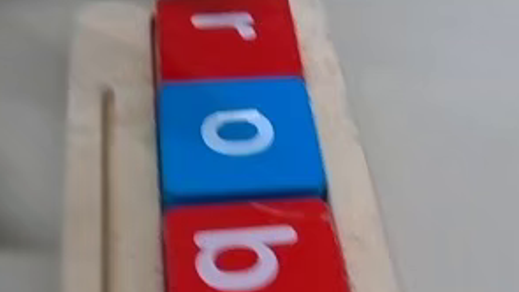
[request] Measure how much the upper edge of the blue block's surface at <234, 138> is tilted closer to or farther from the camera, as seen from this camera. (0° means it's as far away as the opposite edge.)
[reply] Farther from the camera by 45 degrees
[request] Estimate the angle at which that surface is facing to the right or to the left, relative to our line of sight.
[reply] To the right by 2 degrees
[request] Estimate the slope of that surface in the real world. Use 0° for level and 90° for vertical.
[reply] 1 degree
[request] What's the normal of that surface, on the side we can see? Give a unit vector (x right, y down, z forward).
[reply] [0.06, -0.70, -0.71]
